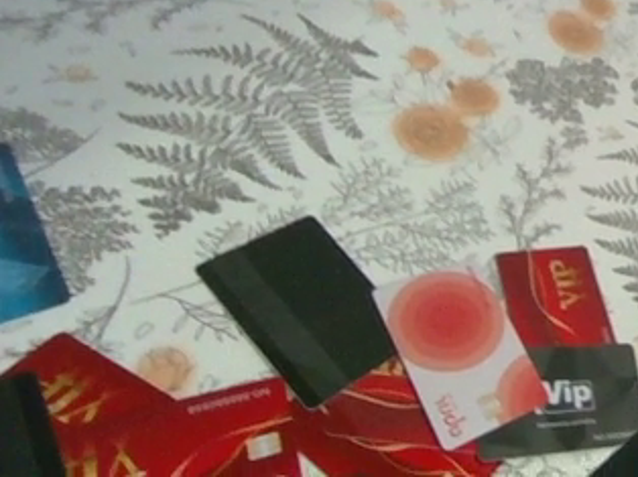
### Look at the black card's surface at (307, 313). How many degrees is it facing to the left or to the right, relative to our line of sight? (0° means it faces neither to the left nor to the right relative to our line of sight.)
12° right

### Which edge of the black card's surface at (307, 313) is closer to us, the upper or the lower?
lower

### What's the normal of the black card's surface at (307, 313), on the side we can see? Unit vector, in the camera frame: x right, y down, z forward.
x=0.19, y=-0.55, z=-0.82

